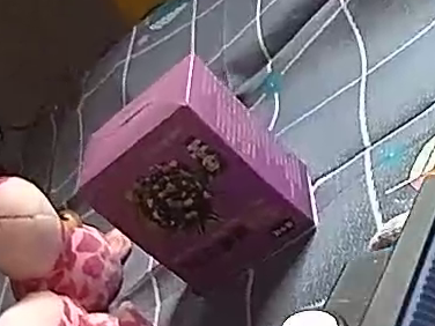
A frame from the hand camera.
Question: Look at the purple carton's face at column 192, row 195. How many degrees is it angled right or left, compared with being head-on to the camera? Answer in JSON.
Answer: {"direction": "left", "degrees": 4}

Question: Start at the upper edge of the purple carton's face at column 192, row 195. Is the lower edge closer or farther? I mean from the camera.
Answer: farther

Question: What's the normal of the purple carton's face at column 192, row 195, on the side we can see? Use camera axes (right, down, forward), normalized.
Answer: [-0.04, 0.60, -0.80]

